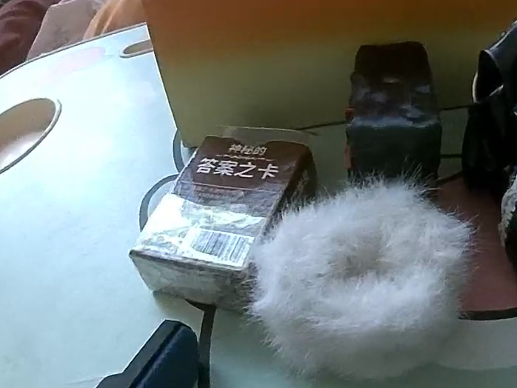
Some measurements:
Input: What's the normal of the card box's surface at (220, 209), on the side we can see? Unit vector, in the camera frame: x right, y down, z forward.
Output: (-0.21, -0.71, -0.67)
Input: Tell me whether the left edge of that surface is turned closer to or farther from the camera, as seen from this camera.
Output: Farther
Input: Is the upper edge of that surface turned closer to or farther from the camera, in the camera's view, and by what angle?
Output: 46° farther
